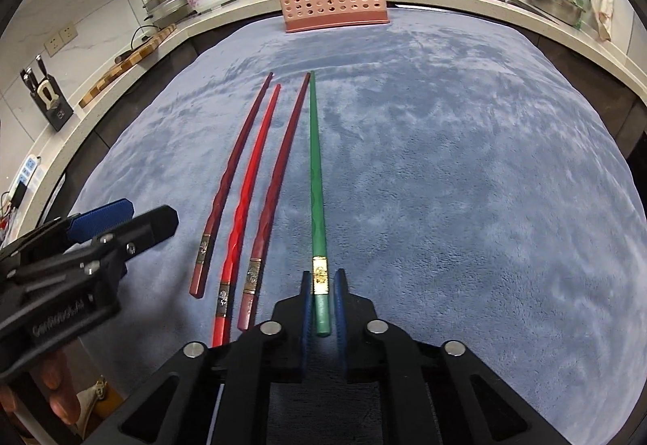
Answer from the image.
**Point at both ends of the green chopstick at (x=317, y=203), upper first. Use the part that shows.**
(x=312, y=71) and (x=324, y=336)

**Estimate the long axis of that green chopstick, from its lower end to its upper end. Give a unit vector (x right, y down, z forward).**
(-0.05, -0.86, 0.51)

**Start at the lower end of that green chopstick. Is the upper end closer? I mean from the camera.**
No

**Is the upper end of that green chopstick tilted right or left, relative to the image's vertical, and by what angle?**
3 degrees left

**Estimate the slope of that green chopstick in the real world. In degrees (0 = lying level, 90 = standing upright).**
1 degree

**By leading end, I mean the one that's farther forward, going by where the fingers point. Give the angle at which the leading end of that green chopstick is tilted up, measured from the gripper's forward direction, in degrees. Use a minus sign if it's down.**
43

